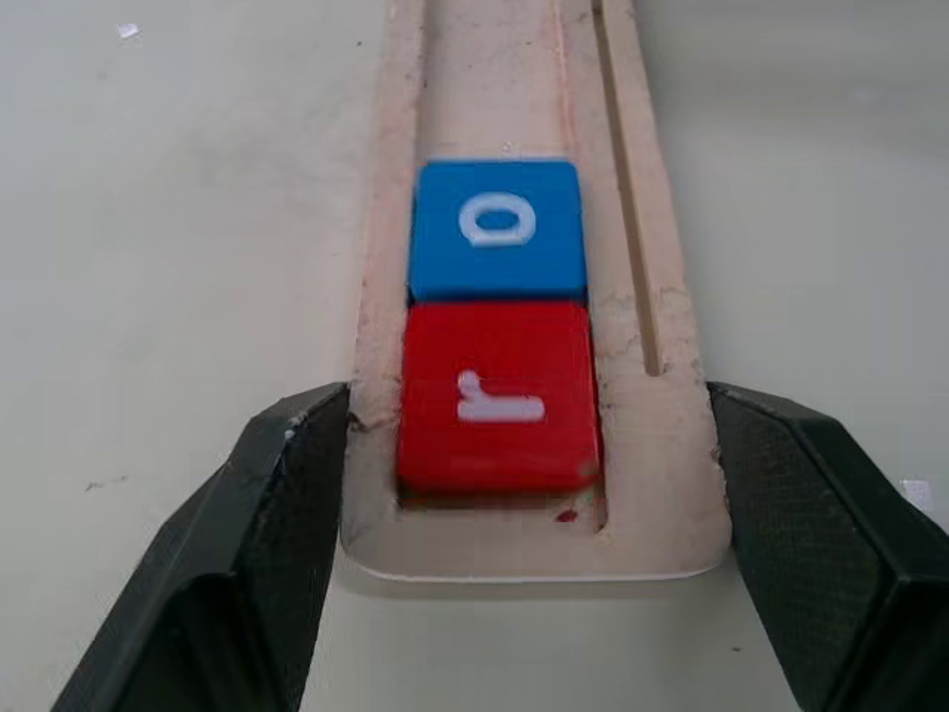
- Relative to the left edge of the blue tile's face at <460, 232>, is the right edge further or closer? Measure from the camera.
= Closer.
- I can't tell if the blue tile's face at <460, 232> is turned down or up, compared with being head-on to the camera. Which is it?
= Up.
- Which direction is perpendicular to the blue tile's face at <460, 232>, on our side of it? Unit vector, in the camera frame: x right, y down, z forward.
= (-0.17, -0.47, -0.87)
